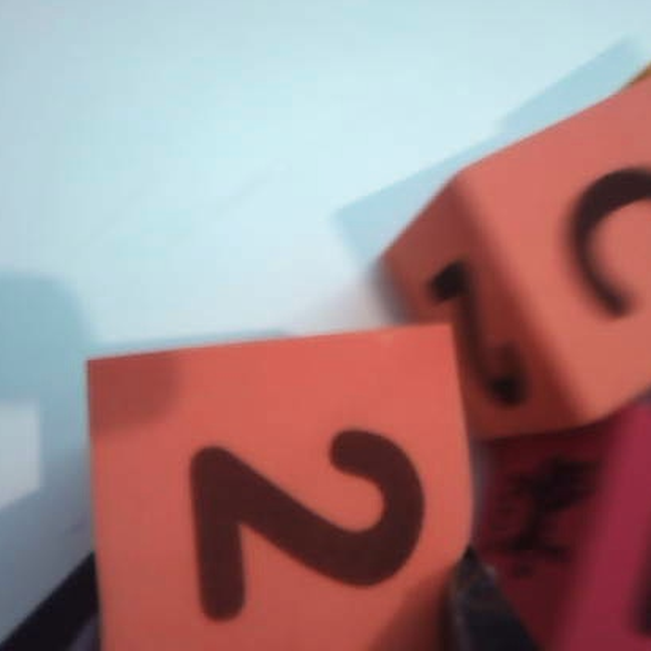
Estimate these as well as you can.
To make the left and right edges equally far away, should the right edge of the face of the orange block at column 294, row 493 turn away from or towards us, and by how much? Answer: Turn it 7 deg towards us
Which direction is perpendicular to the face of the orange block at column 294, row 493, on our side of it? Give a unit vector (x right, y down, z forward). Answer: (0.17, -0.12, -0.98)
